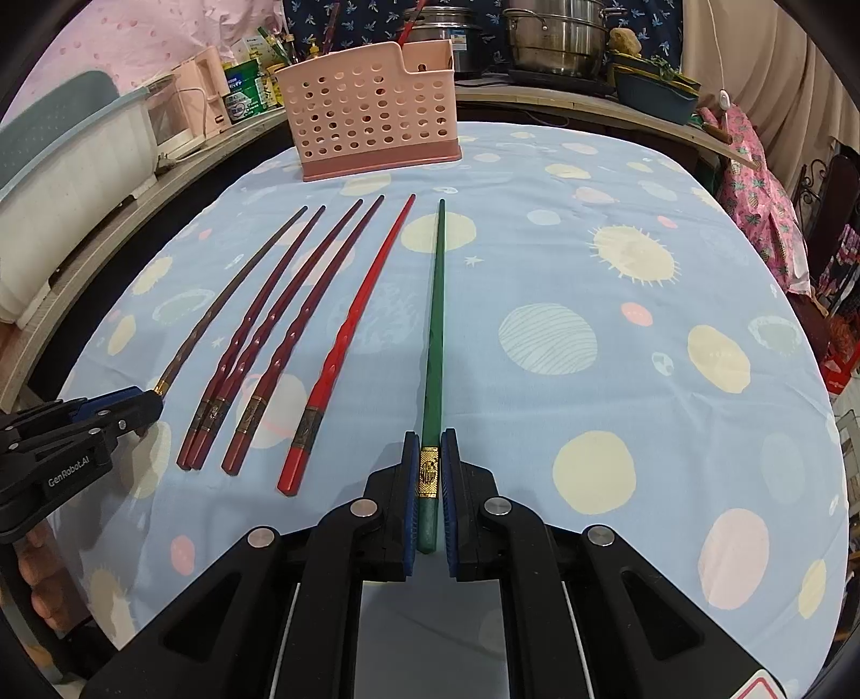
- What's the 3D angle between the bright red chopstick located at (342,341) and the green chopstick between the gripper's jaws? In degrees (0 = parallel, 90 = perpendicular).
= 8 degrees
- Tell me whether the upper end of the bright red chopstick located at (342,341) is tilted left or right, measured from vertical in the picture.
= right
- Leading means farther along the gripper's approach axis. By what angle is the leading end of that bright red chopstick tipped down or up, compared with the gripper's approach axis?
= up by 39 degrees
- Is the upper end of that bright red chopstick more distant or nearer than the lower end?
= more distant
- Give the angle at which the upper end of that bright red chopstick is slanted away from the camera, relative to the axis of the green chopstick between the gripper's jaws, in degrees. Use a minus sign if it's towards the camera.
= -5
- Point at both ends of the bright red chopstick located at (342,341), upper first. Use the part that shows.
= (414,194) and (285,494)
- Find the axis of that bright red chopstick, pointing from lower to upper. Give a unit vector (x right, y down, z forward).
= [0.18, -0.78, 0.61]
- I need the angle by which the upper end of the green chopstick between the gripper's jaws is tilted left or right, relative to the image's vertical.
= right by 2 degrees
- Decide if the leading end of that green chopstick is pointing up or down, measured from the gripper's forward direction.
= up
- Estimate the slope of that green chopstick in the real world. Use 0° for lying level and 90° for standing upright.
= 2 degrees
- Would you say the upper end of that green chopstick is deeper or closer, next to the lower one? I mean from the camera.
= deeper
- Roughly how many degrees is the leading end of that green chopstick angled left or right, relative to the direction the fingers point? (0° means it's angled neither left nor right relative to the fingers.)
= right by 3 degrees
